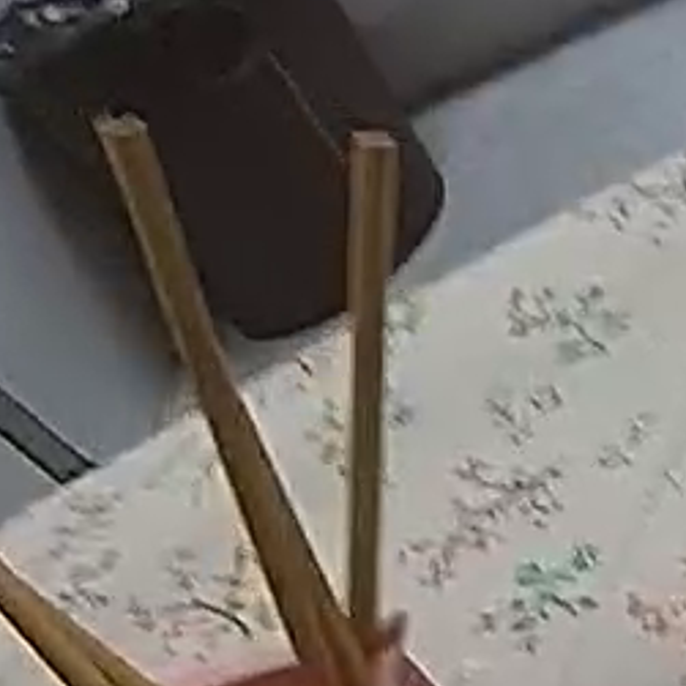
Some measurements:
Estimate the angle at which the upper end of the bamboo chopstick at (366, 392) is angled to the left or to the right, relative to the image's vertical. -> right by 1 deg
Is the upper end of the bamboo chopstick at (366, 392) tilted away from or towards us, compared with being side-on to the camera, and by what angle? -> towards by 19 deg
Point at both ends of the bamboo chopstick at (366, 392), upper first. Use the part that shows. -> (375, 130) and (361, 654)
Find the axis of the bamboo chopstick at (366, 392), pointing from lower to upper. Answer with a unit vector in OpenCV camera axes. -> (0.02, -0.96, -0.29)
